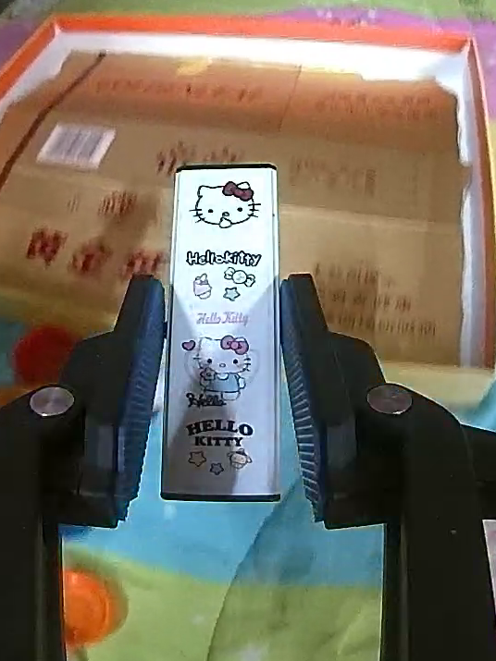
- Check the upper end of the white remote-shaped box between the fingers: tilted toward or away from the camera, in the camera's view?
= away
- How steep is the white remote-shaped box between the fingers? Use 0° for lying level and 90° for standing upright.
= 13°
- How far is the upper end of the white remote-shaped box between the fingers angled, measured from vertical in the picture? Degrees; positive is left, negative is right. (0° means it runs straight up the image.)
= -1
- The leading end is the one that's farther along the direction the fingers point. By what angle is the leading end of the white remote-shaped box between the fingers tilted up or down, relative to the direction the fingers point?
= 40° up
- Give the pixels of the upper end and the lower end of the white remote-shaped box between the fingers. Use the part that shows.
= (226, 164) and (222, 501)
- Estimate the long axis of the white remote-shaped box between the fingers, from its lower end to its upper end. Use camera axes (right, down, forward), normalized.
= (0.00, -0.96, 0.29)
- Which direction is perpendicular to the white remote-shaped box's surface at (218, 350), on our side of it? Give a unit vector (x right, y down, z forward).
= (-0.09, -0.29, -0.95)
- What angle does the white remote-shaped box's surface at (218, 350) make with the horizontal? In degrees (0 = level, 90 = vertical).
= 13°
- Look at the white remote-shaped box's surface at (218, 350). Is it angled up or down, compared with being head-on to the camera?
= up
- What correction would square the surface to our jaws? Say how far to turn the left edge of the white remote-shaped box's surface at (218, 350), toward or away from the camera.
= turn it 7° toward the camera
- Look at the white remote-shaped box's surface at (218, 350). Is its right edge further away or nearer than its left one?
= nearer
